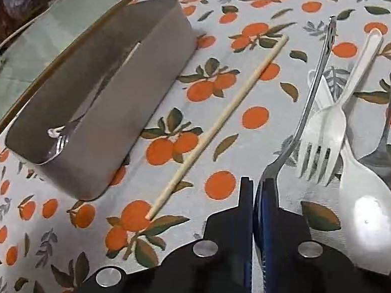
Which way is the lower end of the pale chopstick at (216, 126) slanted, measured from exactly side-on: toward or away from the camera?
Toward the camera
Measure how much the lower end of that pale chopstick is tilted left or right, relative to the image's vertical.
Left by 38°
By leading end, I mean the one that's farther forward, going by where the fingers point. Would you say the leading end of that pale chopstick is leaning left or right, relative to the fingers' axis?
Right
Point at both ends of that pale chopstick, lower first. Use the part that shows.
(147, 218) and (287, 36)
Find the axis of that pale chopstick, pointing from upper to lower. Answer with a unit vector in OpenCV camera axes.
x=-0.59, y=0.77, z=-0.25
